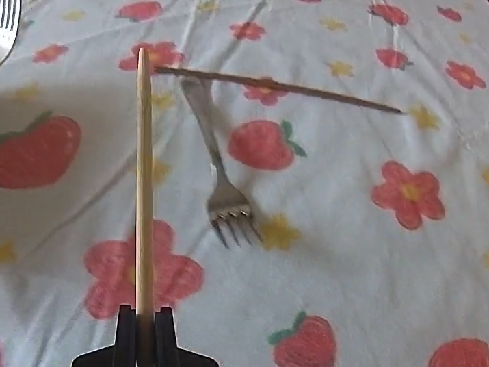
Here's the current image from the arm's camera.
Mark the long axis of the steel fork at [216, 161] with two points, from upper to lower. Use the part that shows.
[191, 76] and [240, 247]
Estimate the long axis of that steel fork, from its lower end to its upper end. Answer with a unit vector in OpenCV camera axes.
[-0.24, -0.75, 0.61]
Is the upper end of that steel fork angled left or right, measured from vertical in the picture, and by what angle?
16 degrees left
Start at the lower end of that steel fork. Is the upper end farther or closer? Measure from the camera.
farther
